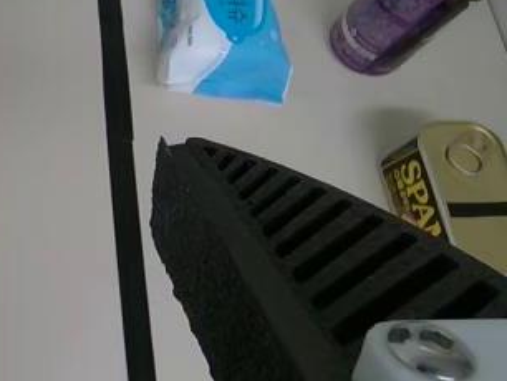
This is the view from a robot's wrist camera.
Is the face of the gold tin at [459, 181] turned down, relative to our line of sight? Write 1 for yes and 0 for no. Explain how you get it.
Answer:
Normal (right, down, forward): [0.37, -0.31, -0.88]
Result: 0
